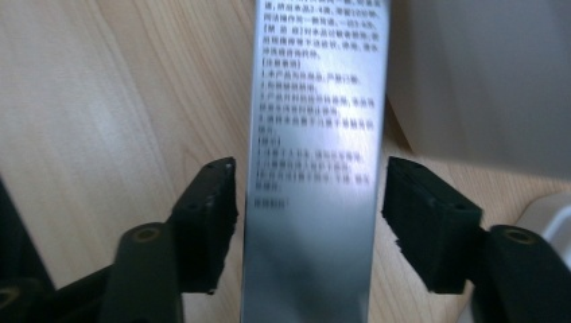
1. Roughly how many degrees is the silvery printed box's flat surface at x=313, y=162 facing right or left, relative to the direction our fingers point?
0°.
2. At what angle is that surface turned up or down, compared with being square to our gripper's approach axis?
17° up.
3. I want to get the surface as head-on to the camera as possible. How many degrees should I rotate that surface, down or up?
Turn it 1° up.
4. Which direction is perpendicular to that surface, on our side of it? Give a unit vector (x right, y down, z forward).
x=0.01, y=0.02, z=-1.00
